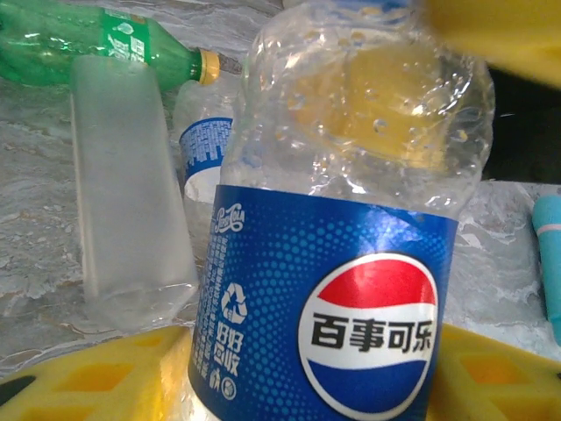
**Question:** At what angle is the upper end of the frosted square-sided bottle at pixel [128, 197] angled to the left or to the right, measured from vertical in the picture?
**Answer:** 9 degrees to the left

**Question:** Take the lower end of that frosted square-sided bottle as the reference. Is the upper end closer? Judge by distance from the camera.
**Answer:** Nope

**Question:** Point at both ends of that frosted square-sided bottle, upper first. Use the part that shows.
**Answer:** [105, 56] and [150, 327]

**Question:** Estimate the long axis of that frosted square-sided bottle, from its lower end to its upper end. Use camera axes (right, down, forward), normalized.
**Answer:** x=-0.31, y=-0.88, z=0.37

